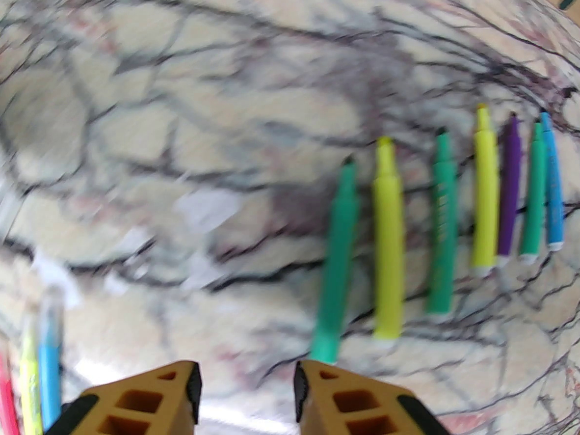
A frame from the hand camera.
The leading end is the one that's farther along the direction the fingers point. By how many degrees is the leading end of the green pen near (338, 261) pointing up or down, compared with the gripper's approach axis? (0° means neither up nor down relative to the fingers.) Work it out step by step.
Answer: Ends: upper (349, 157); lower (320, 362)
Axis, lower to upper (right, down, forward): x=0.13, y=-0.98, z=0.15
Fingers: x=-0.11, y=-0.54, z=0.84
Result: up by 50 degrees
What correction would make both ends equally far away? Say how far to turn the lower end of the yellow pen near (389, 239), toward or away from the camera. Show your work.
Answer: Ends: lower (386, 340); upper (383, 137)
Axis, upper to lower (right, down, forward): x=-0.01, y=0.99, z=-0.16
Result: turn it away from the camera by 6 degrees
